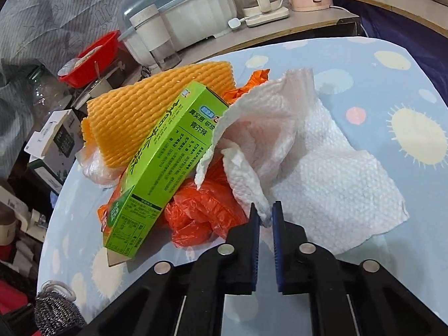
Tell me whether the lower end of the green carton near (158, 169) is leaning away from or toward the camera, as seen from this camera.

away

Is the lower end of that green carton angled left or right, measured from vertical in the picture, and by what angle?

30° left

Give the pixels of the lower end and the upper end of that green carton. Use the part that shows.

(117, 254) and (211, 90)

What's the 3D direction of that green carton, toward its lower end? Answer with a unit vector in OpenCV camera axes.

(-0.57, 0.80, 0.18)

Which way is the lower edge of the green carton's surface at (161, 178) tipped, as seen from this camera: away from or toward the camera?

away

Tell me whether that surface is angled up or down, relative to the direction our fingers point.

down

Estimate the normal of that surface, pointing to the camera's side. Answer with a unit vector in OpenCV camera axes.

(0.32, 0.46, -0.83)

